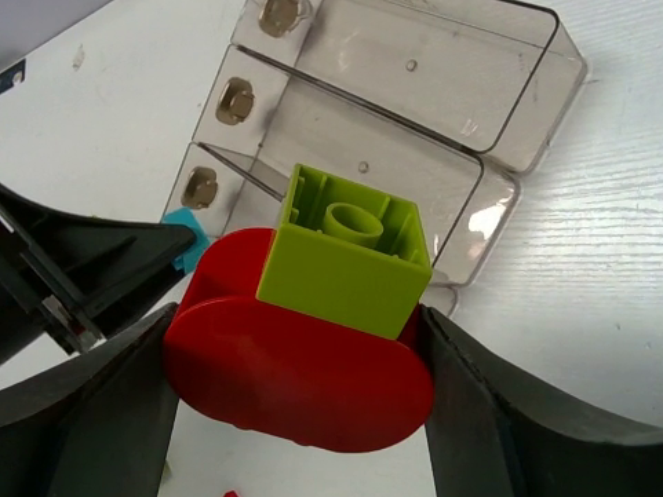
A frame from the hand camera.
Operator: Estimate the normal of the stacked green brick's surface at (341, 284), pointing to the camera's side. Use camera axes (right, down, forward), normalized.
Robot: (-0.03, 0.51, -0.86)
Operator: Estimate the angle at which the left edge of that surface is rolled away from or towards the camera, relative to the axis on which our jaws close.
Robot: Away from the camera by 2°.
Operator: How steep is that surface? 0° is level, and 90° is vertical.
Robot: 49°.
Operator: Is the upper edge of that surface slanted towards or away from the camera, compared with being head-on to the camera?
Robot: Towards the camera.
